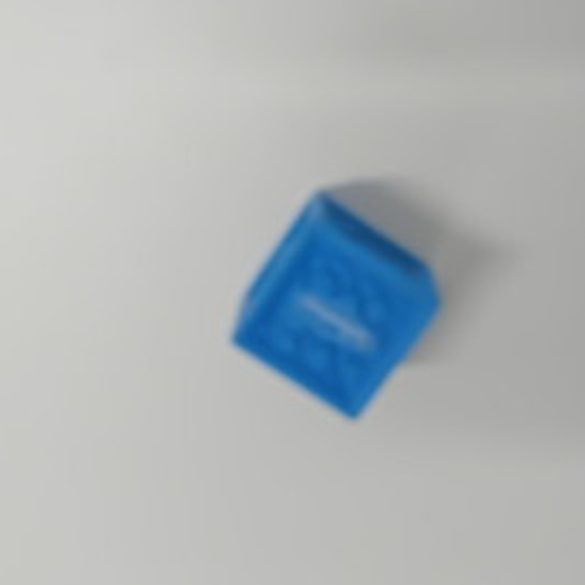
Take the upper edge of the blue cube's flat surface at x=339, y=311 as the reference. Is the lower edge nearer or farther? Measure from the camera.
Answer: Farther.
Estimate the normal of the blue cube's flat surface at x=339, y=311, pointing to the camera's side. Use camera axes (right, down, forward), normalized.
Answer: [-0.06, 0.25, -0.97]
